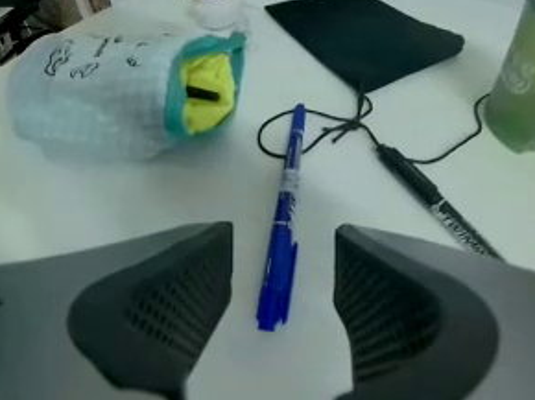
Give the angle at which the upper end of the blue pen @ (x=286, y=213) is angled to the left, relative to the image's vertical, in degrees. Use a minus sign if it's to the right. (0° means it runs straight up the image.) -7
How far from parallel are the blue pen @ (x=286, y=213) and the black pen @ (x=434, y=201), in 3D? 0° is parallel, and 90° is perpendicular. 36°
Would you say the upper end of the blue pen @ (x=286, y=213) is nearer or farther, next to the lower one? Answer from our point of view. Farther
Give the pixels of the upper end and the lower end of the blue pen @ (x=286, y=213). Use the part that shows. (x=299, y=105) and (x=271, y=332)
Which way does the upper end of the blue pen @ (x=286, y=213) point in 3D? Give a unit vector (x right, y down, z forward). (0.15, -0.88, 0.45)
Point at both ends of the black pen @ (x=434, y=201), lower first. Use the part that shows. (x=495, y=264) and (x=377, y=144)
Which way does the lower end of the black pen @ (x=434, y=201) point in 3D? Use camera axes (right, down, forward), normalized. (0.46, 0.78, -0.42)
